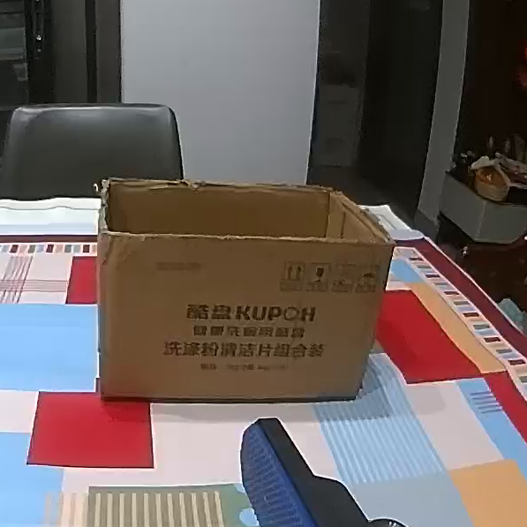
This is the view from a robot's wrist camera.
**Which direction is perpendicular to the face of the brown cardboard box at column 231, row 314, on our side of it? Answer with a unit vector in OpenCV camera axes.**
[0.20, 0.43, -0.88]

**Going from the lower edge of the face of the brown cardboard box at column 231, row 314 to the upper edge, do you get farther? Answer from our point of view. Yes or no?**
No.

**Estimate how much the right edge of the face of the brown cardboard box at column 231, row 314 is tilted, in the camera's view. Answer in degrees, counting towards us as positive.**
-10

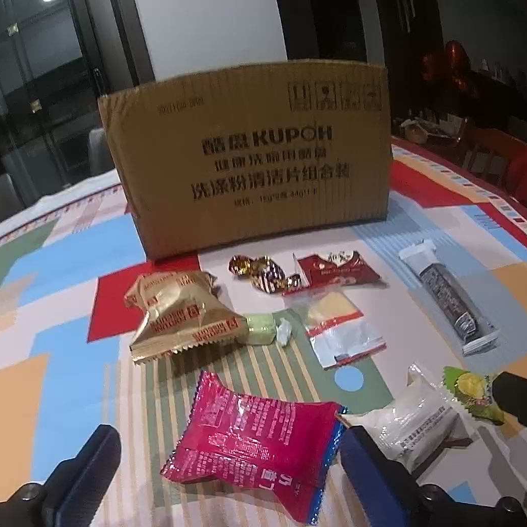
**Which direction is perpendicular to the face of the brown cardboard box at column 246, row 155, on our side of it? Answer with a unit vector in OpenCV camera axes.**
[0.23, 0.52, -0.82]

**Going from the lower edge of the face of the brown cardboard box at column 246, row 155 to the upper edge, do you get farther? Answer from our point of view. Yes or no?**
No.

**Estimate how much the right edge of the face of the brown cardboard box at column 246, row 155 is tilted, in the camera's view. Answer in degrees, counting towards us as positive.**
-11

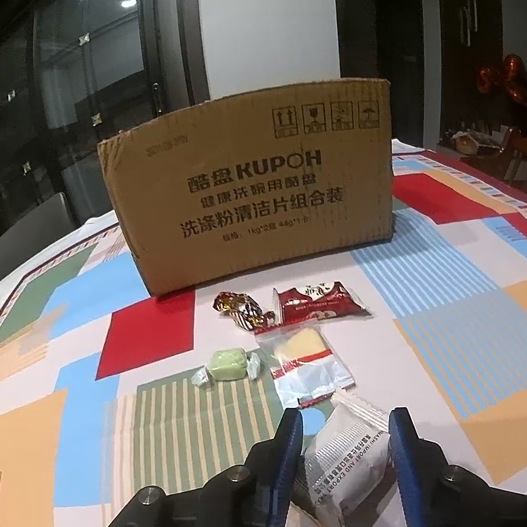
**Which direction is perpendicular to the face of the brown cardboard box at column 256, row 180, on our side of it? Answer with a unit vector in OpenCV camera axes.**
[0.09, 0.48, -0.87]

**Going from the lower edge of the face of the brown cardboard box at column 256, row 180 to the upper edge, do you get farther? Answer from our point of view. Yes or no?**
No.

